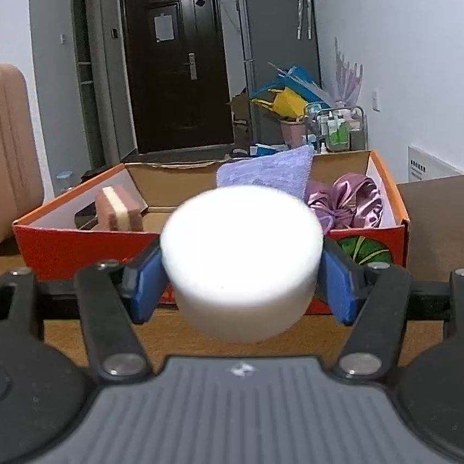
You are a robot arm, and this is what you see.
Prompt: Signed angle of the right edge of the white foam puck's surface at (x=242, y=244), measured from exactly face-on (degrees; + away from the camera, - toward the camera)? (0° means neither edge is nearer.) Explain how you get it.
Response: Normal (right, down, forward): x=-0.01, y=-0.66, z=-0.75
Result: 0

